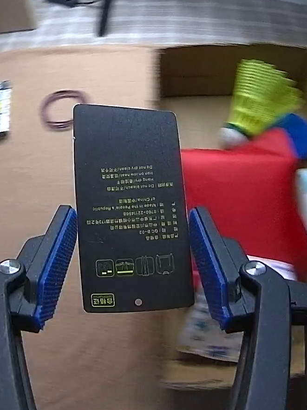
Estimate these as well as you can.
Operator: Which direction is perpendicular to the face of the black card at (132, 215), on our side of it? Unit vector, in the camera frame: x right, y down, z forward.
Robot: x=0.04, y=-0.08, z=-1.00
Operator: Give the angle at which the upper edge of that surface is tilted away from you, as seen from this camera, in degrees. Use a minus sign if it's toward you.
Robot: 2
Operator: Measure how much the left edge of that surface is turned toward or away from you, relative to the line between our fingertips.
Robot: away by 2 degrees
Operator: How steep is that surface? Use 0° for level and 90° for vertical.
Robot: 15 degrees
